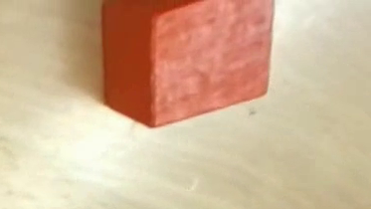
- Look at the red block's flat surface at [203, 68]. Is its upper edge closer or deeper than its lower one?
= Closer
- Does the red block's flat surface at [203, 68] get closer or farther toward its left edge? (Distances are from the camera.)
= Closer
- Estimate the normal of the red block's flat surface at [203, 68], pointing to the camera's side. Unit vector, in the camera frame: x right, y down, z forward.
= (0.49, 0.27, -0.83)
